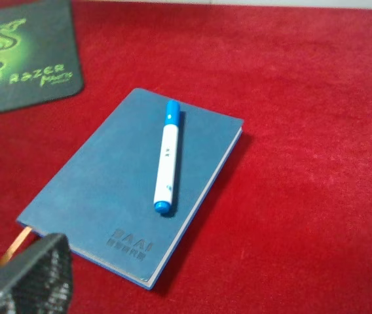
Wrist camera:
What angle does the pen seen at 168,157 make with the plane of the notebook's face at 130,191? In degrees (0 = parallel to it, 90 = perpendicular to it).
0 deg
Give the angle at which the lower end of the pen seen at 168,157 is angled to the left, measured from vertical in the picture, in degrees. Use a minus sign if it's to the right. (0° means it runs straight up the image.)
7
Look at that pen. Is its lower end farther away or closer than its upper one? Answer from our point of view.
closer
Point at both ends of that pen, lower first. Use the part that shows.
161,213 and 174,100
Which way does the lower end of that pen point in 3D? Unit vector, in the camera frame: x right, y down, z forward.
(-0.07, 0.78, -0.62)
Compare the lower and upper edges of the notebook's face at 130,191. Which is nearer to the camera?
the lower edge
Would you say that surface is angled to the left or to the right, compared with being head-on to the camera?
to the left
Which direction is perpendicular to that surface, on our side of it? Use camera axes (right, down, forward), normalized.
(-0.10, -0.63, -0.77)
